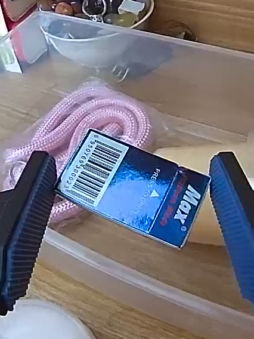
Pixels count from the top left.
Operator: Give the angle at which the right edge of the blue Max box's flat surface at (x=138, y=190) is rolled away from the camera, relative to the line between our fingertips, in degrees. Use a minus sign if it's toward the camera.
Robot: 0
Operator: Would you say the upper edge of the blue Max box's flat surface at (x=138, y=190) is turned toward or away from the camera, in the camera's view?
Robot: Away
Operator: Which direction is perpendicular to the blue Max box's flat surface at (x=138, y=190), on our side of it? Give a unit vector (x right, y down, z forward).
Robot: (-0.01, -0.34, -0.94)
